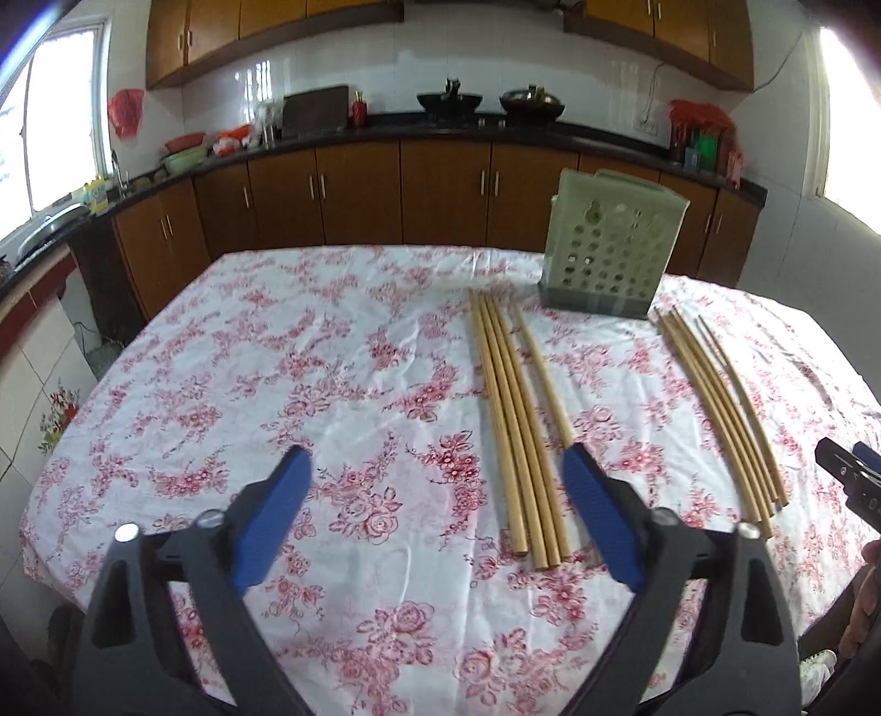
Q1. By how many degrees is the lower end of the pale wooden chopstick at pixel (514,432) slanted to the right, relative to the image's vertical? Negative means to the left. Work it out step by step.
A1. Ends: lower (542,569); upper (479,295)
Result: 13

